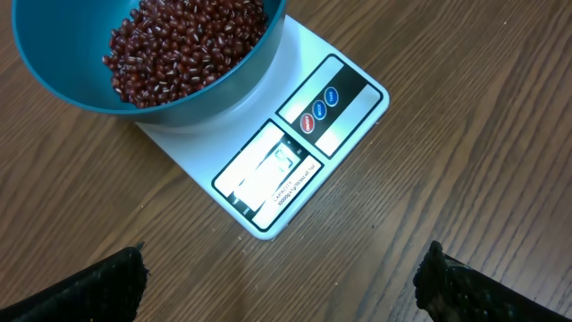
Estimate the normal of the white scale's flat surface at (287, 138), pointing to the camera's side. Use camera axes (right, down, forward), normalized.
[-0.04, -0.17, -0.98]
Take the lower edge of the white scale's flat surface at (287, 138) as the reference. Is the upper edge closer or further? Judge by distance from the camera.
Further.
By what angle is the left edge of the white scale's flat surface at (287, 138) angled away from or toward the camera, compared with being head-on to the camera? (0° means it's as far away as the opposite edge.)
Away by 2 degrees.
